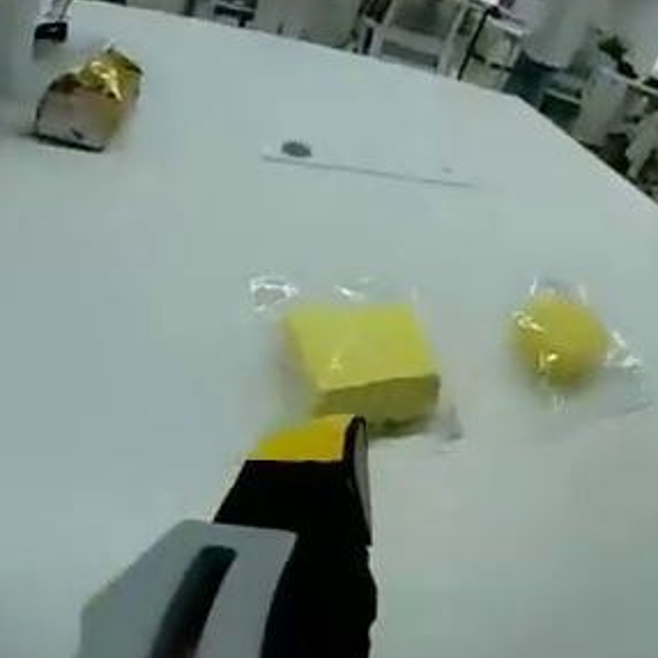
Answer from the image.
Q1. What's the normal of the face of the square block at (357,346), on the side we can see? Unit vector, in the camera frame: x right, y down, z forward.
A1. x=0.14, y=-0.71, z=-0.69

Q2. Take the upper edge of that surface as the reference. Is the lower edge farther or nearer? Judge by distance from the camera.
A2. nearer

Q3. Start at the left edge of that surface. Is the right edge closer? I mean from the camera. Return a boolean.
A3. false

